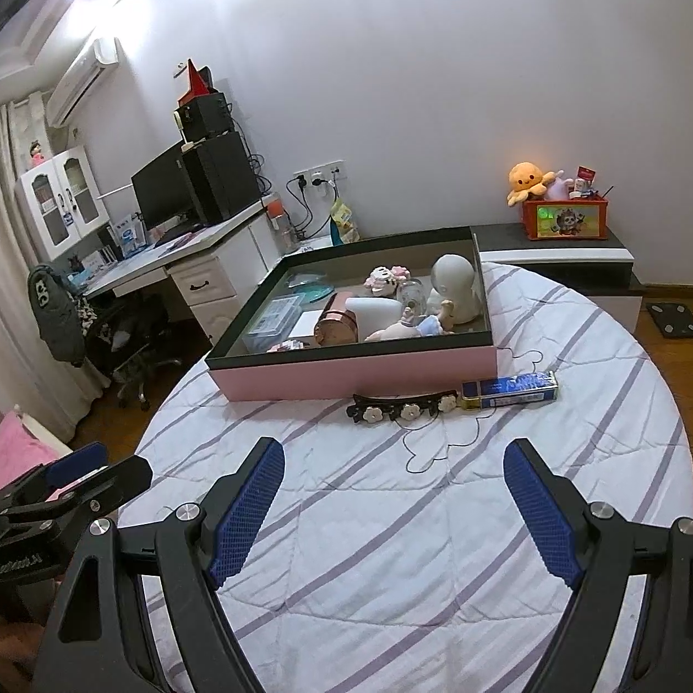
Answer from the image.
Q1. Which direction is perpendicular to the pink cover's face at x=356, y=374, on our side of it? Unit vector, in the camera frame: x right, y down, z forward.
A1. x=-0.24, y=0.62, z=-0.75

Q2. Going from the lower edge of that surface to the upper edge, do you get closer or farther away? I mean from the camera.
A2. Closer

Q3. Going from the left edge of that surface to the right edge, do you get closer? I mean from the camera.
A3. Yes

